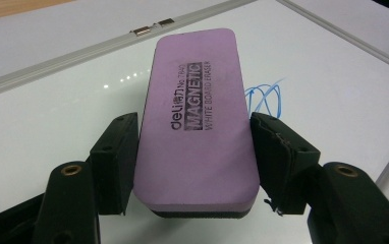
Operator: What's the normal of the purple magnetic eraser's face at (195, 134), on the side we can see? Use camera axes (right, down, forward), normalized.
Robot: (-0.02, -0.52, -0.85)
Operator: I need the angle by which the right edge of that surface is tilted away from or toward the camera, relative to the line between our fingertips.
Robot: Toward by 6 degrees.
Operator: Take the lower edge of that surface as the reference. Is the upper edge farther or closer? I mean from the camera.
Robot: Farther.
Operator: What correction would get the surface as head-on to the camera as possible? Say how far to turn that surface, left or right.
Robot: Turn it right by 1 degree.
